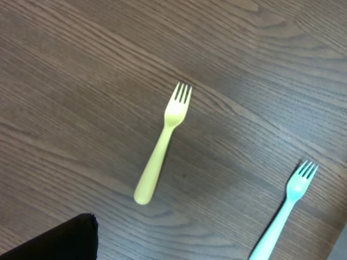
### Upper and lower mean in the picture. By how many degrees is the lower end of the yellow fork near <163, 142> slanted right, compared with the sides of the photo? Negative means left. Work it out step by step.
Ends: lower <139, 204>; upper <186, 84>
Result: -22

